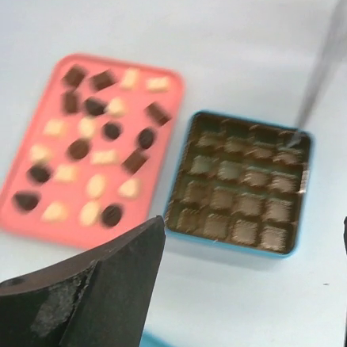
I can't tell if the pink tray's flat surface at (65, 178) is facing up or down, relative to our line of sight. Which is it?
up

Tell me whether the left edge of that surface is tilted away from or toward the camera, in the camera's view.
away

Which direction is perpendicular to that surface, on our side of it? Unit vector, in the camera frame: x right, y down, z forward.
[-0.22, -0.31, -0.92]

